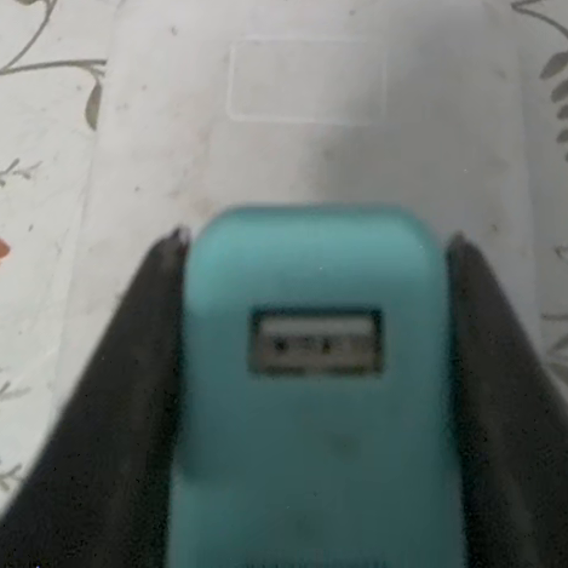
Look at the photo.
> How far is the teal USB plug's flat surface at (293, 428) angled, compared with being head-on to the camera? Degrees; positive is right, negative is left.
-1
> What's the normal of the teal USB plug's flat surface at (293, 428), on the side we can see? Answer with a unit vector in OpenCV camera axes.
(-0.03, 0.07, -1.00)
